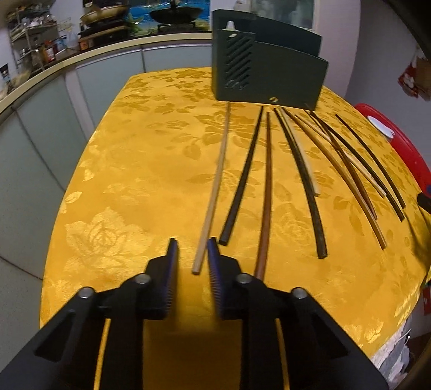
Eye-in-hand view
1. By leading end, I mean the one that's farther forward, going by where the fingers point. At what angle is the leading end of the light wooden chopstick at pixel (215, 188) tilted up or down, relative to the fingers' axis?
39° up
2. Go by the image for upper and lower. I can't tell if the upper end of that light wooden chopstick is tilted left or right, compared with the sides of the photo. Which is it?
Right
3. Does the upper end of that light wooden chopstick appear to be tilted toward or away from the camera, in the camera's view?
Away
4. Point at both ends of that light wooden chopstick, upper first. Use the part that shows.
(231, 102) and (195, 274)
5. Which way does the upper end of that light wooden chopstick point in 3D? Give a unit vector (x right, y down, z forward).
x=0.16, y=-0.77, z=0.62
